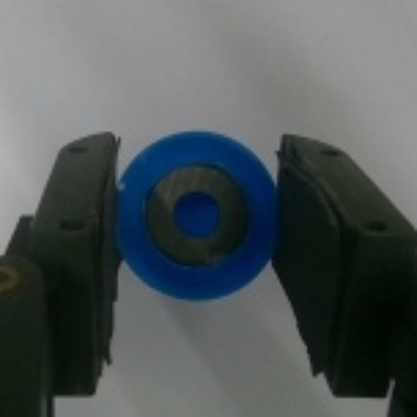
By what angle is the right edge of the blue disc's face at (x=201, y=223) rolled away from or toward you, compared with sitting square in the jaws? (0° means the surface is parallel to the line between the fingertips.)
away by 3 degrees
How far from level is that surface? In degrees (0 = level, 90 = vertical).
6 degrees
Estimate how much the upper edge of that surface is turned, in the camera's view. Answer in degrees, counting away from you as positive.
1
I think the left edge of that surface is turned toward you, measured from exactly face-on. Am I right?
yep
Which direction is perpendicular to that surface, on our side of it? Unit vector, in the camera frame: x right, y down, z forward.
[0.15, -0.04, -0.99]
